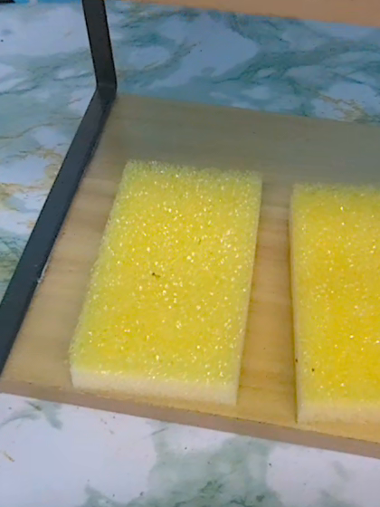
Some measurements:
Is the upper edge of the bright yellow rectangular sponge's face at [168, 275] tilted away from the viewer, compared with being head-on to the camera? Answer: yep
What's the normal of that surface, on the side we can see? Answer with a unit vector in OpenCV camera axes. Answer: [-0.02, -0.70, -0.71]
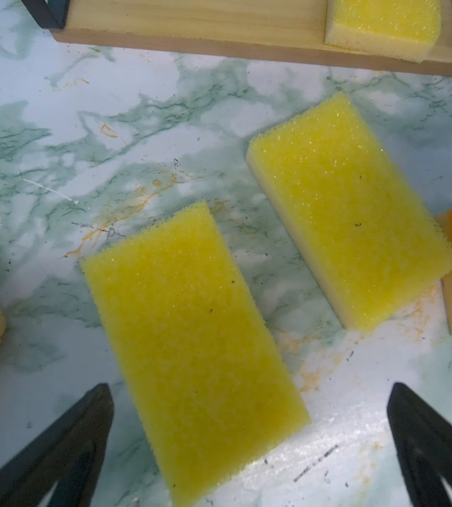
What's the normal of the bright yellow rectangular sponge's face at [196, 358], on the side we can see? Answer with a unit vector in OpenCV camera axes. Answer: [0.00, -0.18, -0.98]
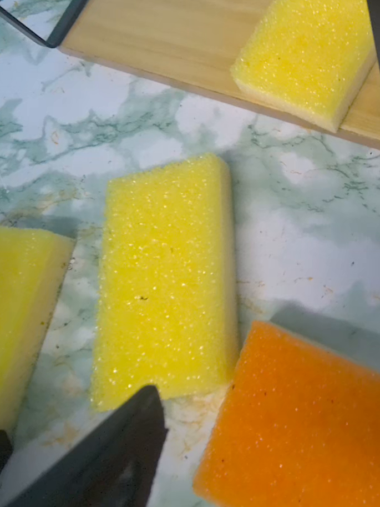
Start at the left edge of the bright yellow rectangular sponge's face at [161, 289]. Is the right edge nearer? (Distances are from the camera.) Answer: yep
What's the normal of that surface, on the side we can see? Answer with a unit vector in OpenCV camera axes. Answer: [-0.55, -0.21, -0.81]
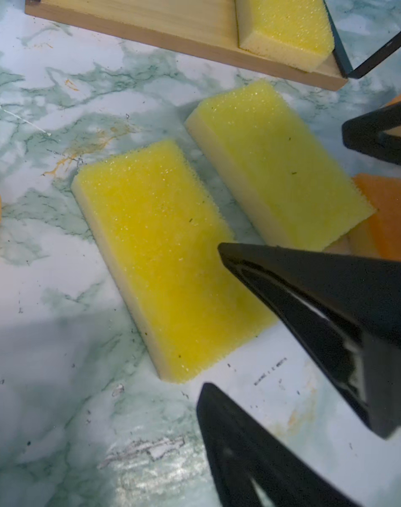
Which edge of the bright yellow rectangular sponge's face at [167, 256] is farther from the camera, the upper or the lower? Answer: upper
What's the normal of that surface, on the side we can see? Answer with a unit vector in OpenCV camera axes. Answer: [0.57, -0.32, -0.76]
